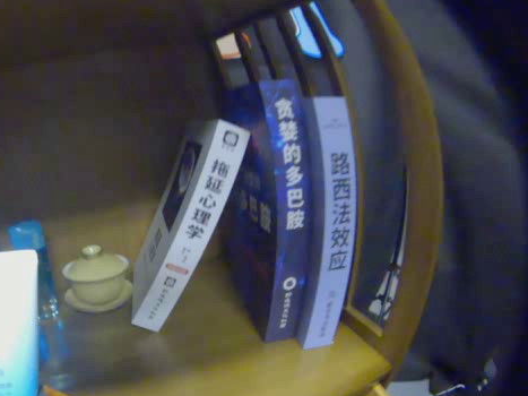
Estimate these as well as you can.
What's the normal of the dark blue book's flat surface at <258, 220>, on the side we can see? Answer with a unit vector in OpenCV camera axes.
[-0.93, 0.11, -0.34]
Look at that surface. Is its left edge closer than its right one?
no
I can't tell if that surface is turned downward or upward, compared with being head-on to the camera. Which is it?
down
